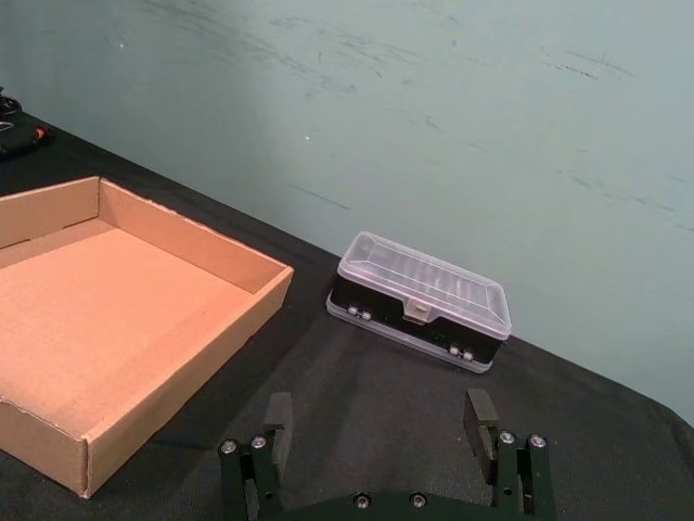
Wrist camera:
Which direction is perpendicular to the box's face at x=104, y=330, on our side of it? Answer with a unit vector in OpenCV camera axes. [0.31, -0.84, -0.45]
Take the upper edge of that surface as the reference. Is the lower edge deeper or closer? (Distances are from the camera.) closer
